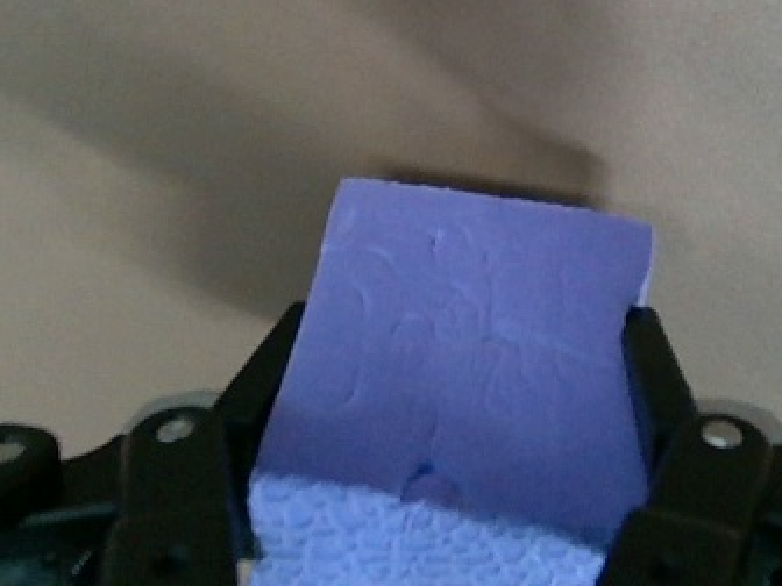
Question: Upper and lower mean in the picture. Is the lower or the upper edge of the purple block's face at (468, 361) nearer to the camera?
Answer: lower

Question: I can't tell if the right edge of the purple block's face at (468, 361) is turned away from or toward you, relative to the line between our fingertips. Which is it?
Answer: away

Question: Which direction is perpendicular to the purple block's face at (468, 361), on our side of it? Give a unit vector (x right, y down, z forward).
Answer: [0.04, -0.62, -0.79]

